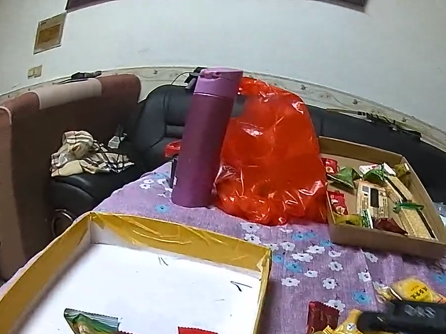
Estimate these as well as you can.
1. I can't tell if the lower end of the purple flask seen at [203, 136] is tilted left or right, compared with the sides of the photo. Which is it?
Left
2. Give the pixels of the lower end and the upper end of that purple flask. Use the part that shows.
[192, 207] and [219, 67]
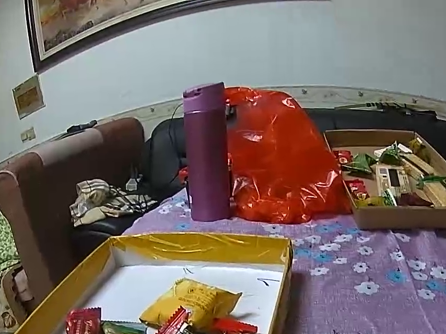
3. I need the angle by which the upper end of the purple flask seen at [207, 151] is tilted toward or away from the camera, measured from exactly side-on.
Toward by 2°
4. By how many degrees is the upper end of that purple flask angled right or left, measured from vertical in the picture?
Left by 1°
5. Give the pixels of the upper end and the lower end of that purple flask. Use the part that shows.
[205, 83] and [209, 221]
